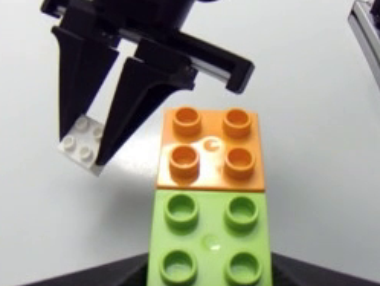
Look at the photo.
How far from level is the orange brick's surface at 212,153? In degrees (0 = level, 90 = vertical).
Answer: 3°.
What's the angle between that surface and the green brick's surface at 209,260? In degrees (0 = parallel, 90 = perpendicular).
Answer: 4°.
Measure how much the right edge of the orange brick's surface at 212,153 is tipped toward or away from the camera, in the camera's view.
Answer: 0°.
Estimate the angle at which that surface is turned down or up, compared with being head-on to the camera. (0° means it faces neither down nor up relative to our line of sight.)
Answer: 33° up.
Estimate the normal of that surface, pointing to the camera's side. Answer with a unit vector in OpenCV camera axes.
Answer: (-0.05, -0.58, -0.82)
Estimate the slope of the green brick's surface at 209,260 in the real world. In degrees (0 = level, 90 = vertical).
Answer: 6°.
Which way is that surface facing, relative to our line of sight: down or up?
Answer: Up.
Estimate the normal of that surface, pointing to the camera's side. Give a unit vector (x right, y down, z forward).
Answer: (-0.04, -0.64, -0.77)
